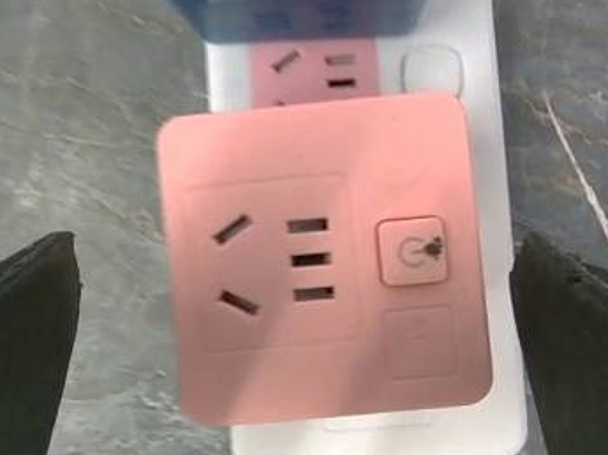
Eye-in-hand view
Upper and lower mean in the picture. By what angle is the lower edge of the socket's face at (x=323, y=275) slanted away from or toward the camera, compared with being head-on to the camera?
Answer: 6 degrees away
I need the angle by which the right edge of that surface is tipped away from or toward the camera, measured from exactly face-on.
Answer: 1 degree toward
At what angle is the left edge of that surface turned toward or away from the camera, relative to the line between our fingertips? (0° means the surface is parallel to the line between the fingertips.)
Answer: 2 degrees away
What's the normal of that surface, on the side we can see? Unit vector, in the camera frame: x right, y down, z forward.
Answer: (-0.04, 0.04, -1.00)
